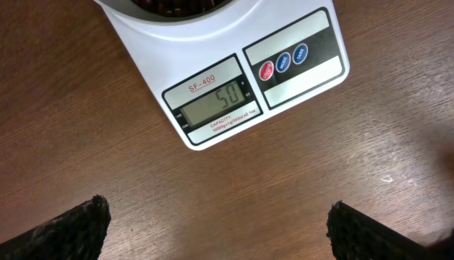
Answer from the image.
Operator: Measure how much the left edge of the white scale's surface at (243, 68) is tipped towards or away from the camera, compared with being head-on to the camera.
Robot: 7° towards
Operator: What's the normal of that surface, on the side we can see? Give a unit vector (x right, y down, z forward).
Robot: (0.05, 0.36, -0.93)
